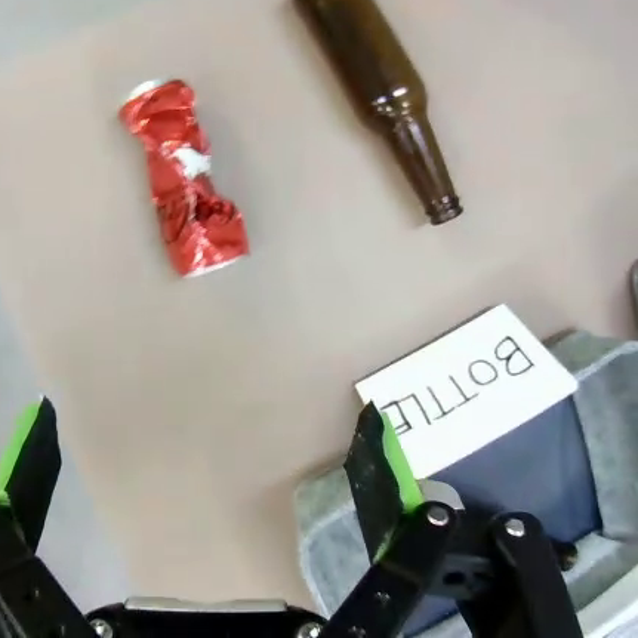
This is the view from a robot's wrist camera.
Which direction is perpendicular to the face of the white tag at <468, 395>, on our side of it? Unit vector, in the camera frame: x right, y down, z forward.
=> [-0.30, -0.70, -0.65]
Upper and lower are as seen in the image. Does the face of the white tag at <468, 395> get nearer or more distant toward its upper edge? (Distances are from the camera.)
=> more distant
